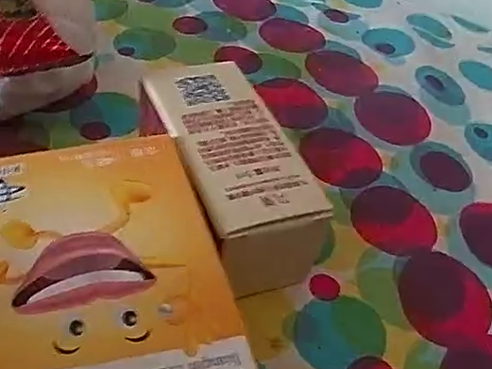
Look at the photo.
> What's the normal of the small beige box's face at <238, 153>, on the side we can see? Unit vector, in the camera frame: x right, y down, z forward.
x=0.15, y=-0.69, z=-0.70
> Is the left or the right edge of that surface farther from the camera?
the right edge
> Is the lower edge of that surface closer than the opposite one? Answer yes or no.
yes
